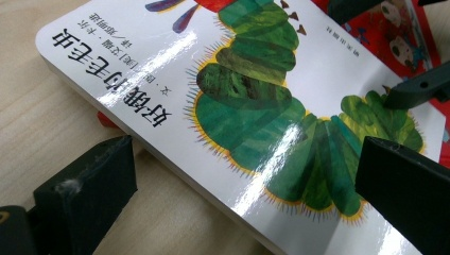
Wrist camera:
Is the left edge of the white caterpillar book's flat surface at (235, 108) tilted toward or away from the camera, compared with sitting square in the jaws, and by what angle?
Toward the camera by 16°.
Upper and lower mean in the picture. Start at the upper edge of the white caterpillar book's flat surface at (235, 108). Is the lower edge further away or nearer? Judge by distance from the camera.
Nearer.
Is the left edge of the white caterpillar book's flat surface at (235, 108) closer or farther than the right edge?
Closer.
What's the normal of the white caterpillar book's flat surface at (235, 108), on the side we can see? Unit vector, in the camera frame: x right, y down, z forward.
[0.28, -0.34, -0.90]
